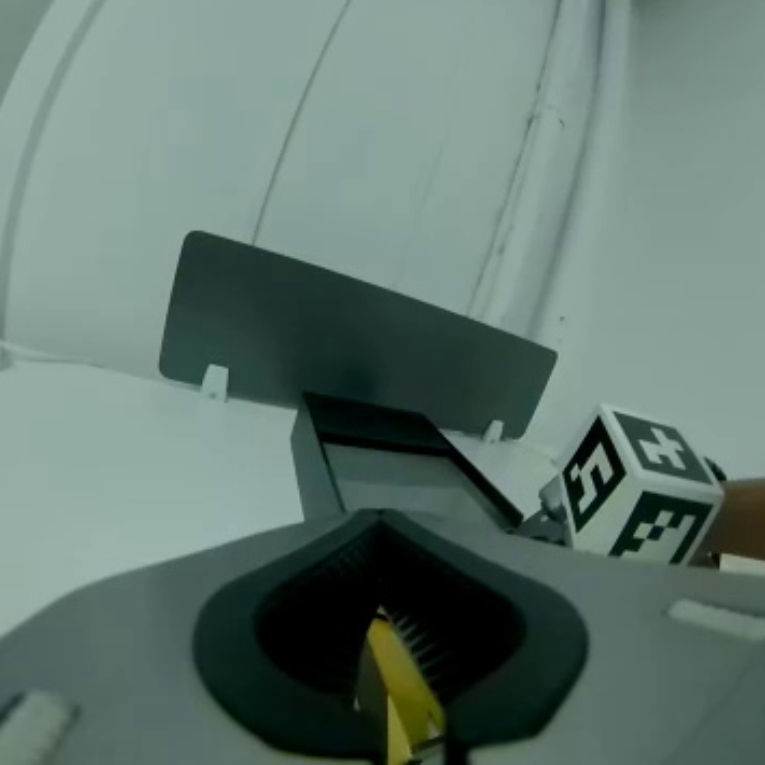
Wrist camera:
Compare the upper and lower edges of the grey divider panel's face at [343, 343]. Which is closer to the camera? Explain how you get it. Normal (right, down, forward): x=0.33, y=0.39, z=-0.86
Result: Upper
